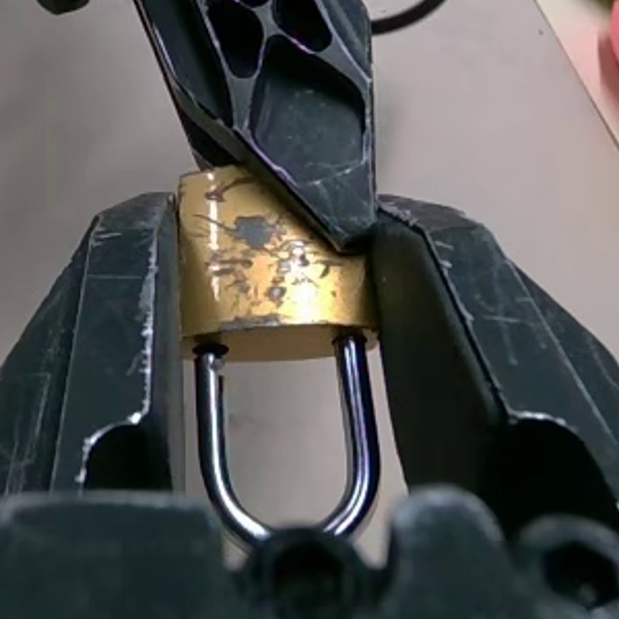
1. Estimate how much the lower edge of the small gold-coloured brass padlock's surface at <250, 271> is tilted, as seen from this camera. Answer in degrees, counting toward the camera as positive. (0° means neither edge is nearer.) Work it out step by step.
Normal (right, down, forward): [0.03, -0.38, -0.92]
Result: 25
